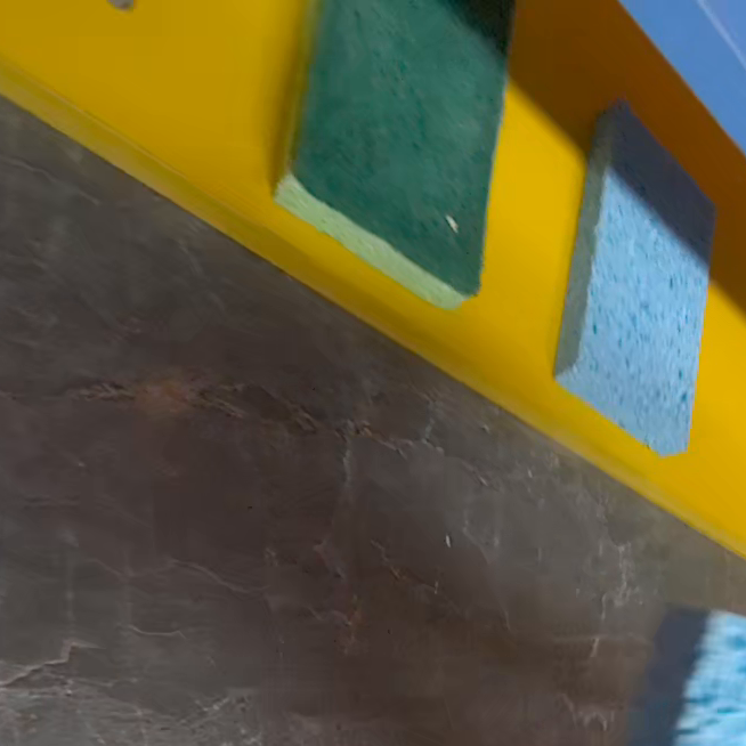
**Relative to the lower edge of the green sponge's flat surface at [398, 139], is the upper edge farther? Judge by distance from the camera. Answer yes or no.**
yes

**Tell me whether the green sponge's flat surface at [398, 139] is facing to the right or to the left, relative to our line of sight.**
right

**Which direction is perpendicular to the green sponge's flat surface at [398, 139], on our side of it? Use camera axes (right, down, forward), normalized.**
x=0.54, y=-0.31, z=-0.79

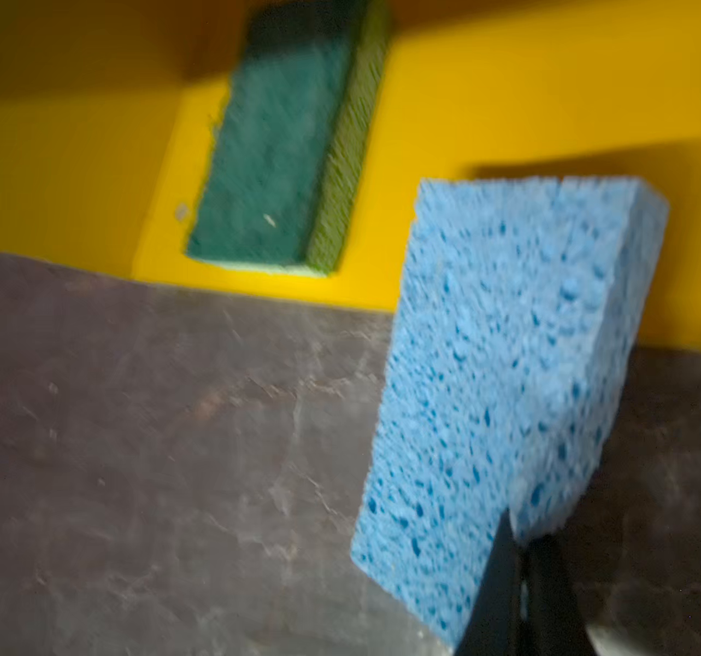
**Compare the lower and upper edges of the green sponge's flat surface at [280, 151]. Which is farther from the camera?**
upper

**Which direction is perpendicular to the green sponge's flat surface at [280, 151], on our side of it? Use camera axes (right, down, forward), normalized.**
x=-0.70, y=-0.15, z=-0.69

